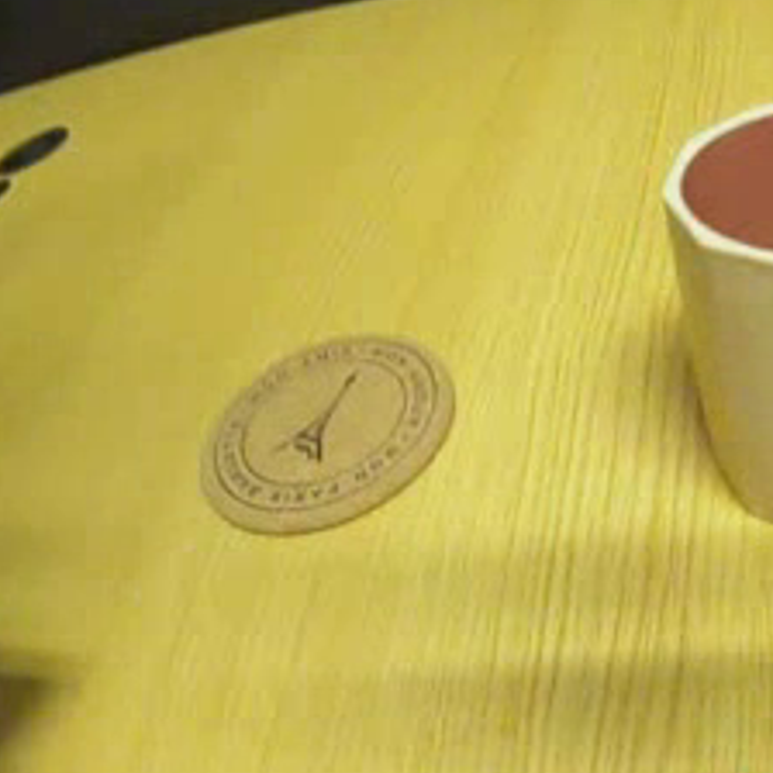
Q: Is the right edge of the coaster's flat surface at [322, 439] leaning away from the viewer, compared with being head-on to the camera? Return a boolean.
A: False
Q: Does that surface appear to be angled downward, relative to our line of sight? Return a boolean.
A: False
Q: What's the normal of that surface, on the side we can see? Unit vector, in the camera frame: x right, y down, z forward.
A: (-0.35, -0.69, -0.63)
